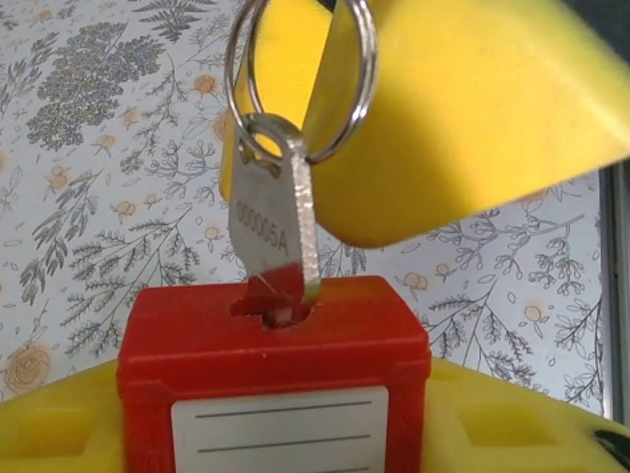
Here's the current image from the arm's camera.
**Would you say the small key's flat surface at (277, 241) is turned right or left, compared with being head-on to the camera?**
left

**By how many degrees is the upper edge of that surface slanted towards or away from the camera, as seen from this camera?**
0 degrees

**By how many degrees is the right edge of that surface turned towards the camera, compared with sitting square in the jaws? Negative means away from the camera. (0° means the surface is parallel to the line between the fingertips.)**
62

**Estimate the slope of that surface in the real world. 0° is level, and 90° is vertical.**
61 degrees

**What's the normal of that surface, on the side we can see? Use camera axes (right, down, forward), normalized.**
(-0.84, 0.00, -0.54)

